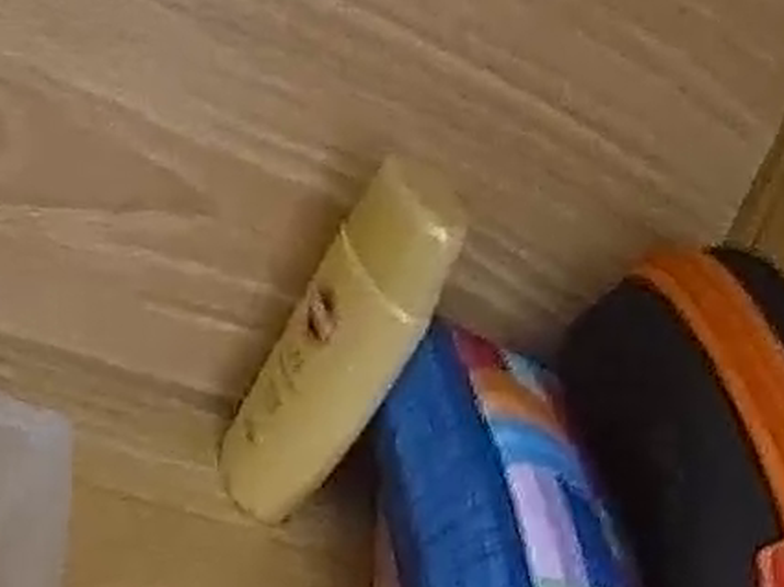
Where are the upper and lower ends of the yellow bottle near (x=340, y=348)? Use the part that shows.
(x=430, y=179) and (x=238, y=509)
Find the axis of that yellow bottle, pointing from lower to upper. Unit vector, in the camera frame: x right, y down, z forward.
x=0.50, y=-0.78, z=-0.37
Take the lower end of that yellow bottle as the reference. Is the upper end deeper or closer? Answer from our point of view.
Closer.
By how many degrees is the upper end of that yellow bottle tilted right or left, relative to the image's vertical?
Right by 30°.
